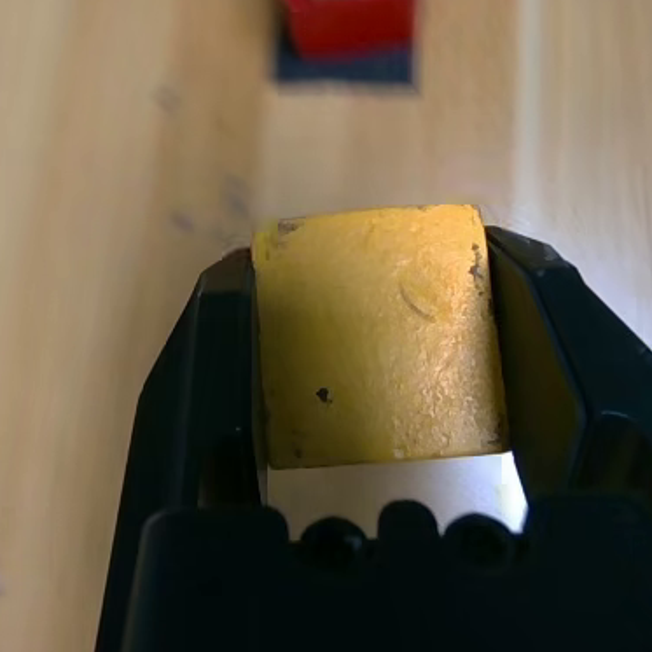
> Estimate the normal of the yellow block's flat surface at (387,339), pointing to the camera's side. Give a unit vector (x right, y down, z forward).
(-0.06, -0.07, -1.00)
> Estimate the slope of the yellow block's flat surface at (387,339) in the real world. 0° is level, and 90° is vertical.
1 degree
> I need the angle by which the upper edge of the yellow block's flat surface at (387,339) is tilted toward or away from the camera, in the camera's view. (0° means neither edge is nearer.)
away by 3 degrees
